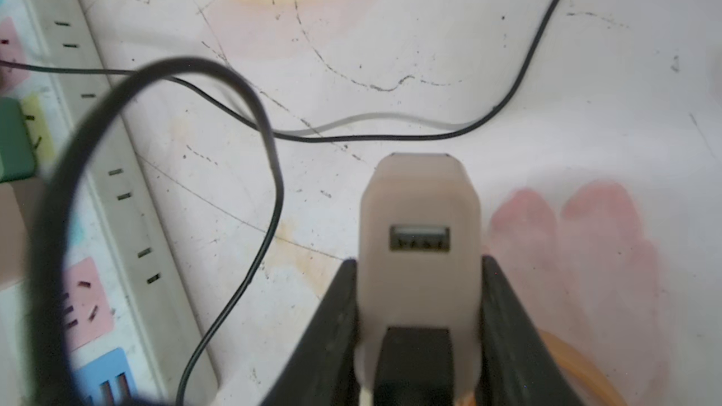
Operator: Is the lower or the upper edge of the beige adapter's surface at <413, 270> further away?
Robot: lower
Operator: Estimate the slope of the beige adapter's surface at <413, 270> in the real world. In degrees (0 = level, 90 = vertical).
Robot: 7°
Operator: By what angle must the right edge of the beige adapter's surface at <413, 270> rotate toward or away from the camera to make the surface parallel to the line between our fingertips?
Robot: turn it away from the camera by 2°
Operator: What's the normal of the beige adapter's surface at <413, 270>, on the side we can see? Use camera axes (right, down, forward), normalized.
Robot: x=-0.18, y=0.21, z=-0.96
